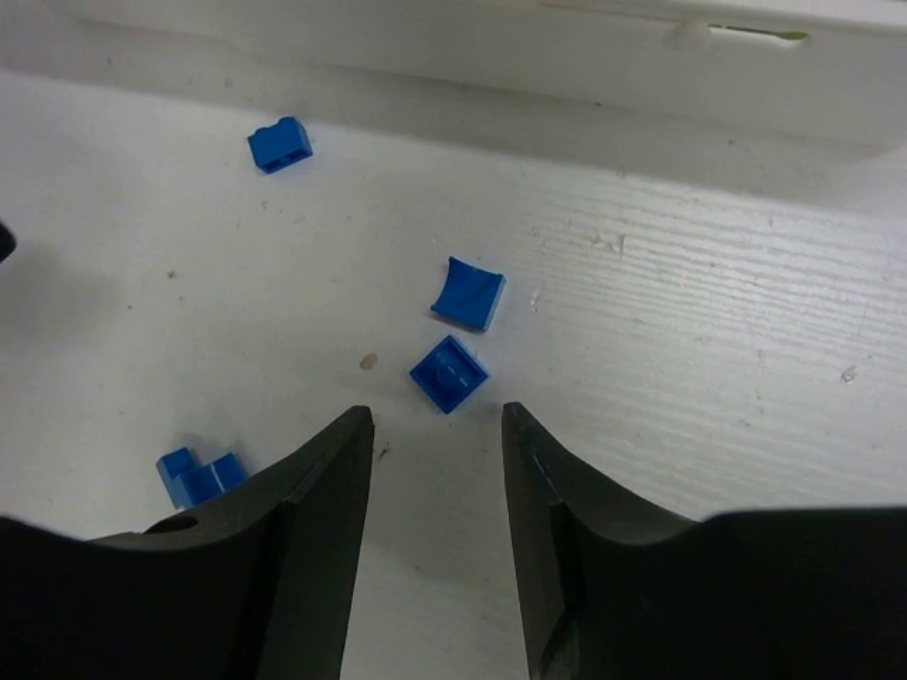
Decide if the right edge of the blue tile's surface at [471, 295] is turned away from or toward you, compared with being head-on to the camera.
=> Toward
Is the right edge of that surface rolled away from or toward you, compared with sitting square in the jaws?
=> Toward
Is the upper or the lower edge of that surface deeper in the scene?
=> Upper
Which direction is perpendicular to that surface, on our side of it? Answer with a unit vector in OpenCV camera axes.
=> x=-0.43, y=-0.18, z=-0.89
